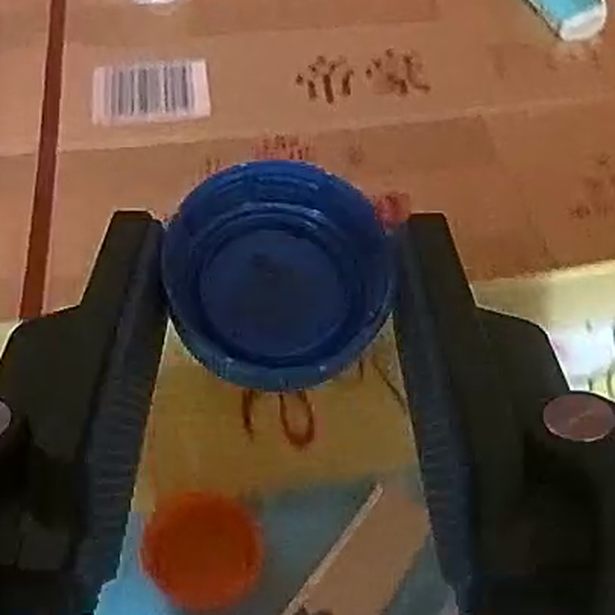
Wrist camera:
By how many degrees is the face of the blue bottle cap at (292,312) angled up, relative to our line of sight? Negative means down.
6
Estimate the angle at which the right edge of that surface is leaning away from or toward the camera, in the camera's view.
away by 7 deg
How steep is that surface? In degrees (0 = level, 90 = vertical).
26 deg
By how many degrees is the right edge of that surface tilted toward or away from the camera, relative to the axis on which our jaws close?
away by 5 deg
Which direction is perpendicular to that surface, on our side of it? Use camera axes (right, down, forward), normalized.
(0.13, -0.10, -0.99)
